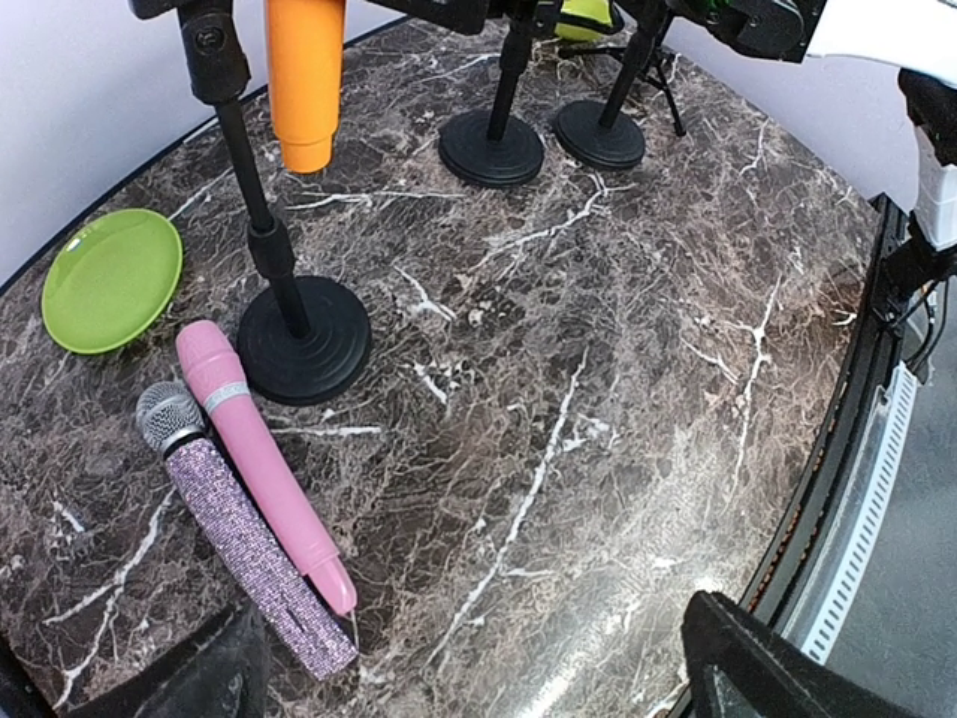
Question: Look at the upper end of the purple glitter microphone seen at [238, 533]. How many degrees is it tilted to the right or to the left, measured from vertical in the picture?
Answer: 33 degrees left

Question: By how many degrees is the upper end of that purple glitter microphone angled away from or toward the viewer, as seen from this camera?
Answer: 12 degrees away

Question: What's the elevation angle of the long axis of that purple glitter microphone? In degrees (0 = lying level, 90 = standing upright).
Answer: 3 degrees

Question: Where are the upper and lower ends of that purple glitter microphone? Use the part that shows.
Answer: [154, 384] and [339, 670]

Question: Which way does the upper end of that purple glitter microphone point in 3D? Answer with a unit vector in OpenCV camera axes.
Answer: (-0.62, -0.76, 0.18)

